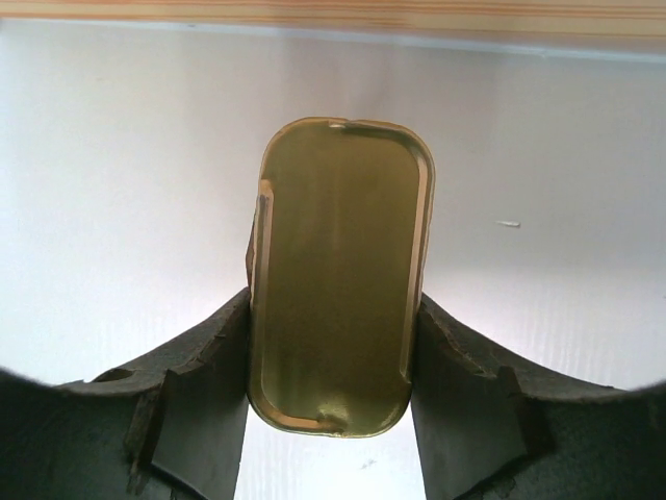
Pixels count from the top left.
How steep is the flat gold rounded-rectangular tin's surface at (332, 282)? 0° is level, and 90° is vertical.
9 deg
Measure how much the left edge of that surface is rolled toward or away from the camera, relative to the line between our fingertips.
2 deg away from the camera
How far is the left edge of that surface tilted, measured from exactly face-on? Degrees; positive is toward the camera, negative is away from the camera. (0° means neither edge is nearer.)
-2
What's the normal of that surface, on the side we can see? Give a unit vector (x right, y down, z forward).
[-0.04, 0.02, -1.00]
